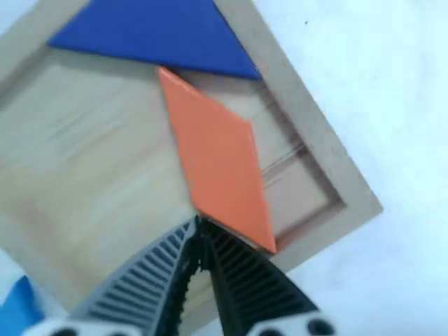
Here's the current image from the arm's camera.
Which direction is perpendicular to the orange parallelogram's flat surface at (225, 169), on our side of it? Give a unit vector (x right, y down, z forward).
x=0.01, y=0.32, z=-0.95
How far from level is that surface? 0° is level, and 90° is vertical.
3 degrees
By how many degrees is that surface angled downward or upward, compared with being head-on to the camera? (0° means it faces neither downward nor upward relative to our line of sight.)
Downward by 19 degrees
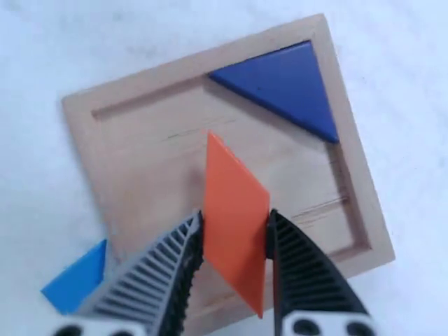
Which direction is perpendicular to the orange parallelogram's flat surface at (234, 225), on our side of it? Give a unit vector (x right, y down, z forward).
x=-0.07, y=0.10, z=-0.99
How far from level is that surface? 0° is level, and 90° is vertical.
9 degrees
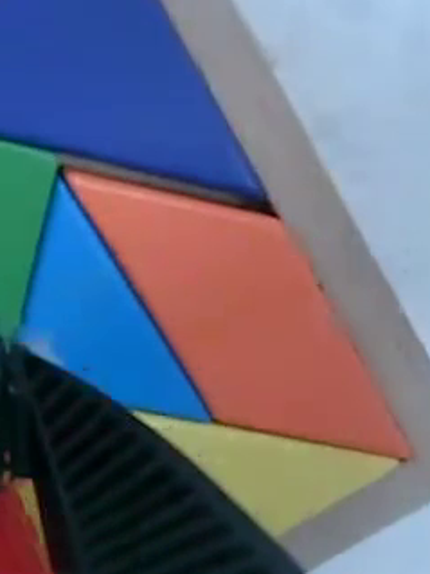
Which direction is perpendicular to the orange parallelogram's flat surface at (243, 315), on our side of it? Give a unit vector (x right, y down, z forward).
x=0.26, y=0.28, z=-0.92
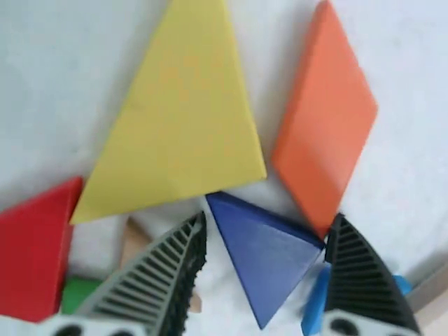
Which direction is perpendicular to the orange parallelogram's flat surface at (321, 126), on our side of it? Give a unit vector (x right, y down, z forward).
x=0.24, y=0.34, z=-0.91
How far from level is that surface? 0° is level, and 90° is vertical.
13 degrees
